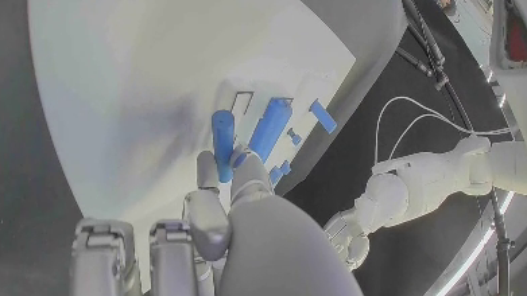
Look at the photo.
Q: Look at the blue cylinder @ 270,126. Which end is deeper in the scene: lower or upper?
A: lower
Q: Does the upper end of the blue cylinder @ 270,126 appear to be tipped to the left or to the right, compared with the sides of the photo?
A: right
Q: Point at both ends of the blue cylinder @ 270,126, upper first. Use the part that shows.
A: 286,99 and 255,153
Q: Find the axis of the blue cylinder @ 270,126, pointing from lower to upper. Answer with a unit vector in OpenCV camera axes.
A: x=0.52, y=-0.70, z=-0.49
